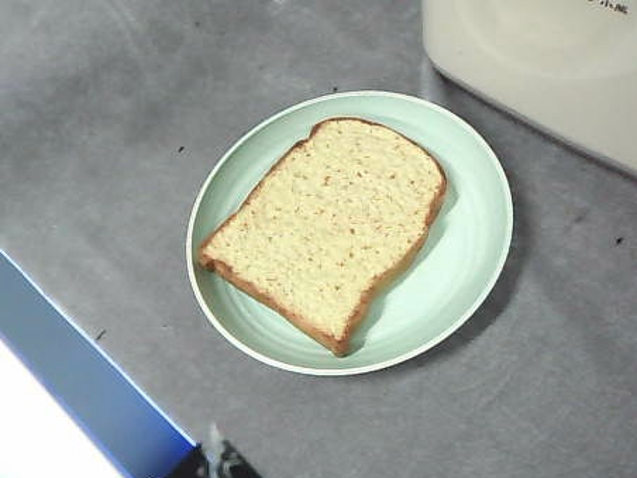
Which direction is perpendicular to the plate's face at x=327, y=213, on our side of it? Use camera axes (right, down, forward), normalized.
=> (-0.14, -0.51, -0.85)
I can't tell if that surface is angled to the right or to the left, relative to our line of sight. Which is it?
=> to the left
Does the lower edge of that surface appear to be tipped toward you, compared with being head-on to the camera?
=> yes
